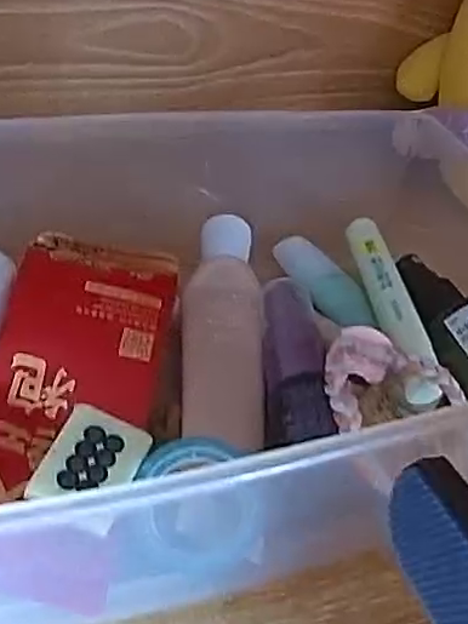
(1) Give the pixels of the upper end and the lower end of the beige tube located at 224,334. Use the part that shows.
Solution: 222,213 and 223,453
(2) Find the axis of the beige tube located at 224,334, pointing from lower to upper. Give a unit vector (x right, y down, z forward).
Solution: [-0.02, -0.70, 0.72]
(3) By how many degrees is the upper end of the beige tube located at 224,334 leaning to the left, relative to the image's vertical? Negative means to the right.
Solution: 0
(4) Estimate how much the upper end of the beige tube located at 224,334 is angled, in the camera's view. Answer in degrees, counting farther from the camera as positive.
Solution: 46
